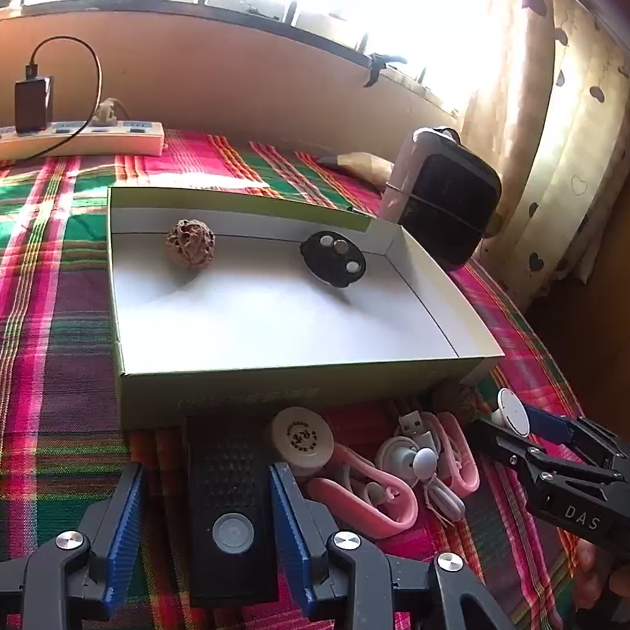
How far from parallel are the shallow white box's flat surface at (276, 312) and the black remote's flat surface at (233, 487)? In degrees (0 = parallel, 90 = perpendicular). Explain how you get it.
Normal (right, down, forward): [0.41, -0.70, -0.58]
Other normal: [0.27, -0.73, -0.63]
Result: 9 degrees
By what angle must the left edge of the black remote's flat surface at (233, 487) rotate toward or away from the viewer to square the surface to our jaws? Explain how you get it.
Normal (right, down, forward): [0.27, -0.73, -0.63]
Line between the fingertips: [0.95, 0.04, 0.31]
Result: turn it away from the viewer by 2 degrees
